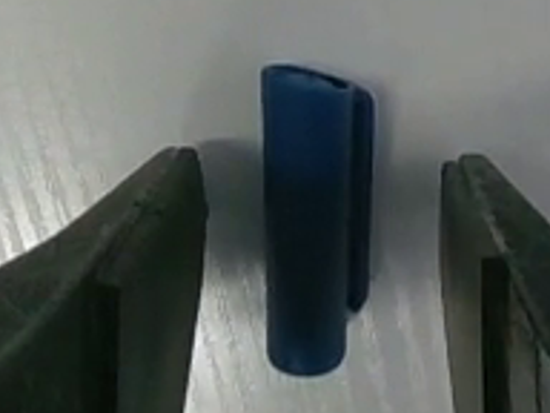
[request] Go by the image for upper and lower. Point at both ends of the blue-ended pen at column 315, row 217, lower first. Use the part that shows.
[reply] column 312, row 374 and column 319, row 65
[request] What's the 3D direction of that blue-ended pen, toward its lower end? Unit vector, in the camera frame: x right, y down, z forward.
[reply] (-0.01, 0.93, 0.37)
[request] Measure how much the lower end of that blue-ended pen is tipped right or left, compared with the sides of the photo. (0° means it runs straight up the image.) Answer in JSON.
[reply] {"direction": "left", "degrees": 1}
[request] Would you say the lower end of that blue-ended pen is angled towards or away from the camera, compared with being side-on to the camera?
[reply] away
